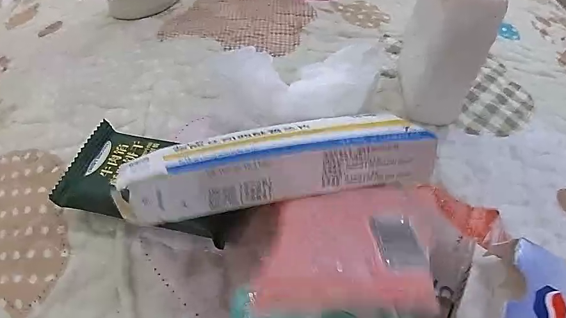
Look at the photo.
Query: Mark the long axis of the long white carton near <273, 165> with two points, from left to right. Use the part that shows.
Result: <112, 200> and <437, 143>
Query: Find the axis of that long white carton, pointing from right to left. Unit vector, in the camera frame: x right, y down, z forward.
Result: x=-0.94, y=0.15, z=-0.31
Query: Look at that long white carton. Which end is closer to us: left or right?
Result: Left
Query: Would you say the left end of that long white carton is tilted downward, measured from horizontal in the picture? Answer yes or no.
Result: Yes
